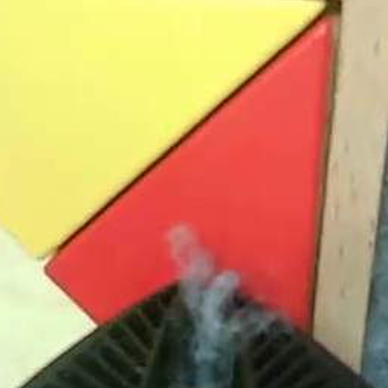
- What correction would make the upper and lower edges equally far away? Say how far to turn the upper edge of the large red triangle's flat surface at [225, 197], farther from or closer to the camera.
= turn it farther from the camera by 19°
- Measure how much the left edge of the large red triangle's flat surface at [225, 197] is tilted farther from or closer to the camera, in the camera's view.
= farther by 6°
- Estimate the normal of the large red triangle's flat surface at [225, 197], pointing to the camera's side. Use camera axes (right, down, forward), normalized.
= (-0.14, 0.31, -0.94)
